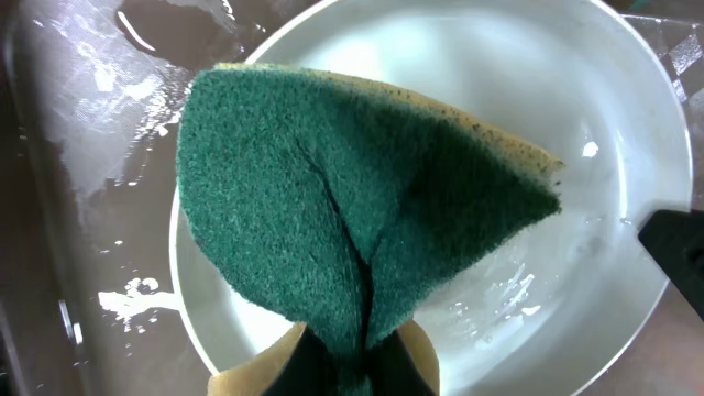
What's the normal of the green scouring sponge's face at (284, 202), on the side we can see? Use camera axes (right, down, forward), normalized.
(-0.14, 0.10, -0.98)

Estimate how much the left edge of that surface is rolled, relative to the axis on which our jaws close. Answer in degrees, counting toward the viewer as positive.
-8

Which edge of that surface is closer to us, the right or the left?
right

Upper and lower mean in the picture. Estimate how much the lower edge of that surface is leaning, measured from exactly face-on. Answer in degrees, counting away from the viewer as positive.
7

